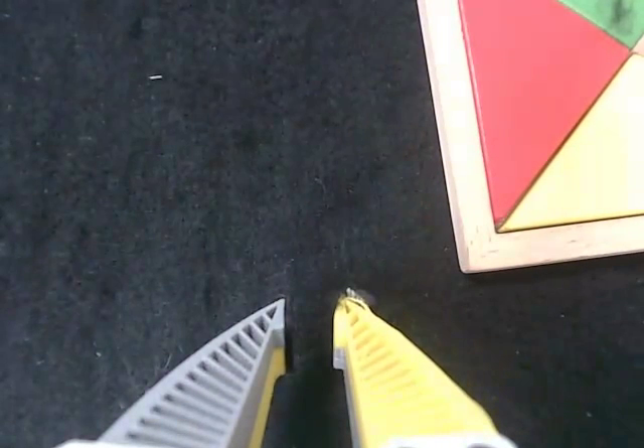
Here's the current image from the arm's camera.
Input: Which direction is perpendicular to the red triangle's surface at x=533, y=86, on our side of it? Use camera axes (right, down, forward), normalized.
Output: [-0.01, -0.13, -0.99]
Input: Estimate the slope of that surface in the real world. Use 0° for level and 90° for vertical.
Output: 1°.
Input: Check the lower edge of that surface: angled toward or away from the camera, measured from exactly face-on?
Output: Toward the camera.
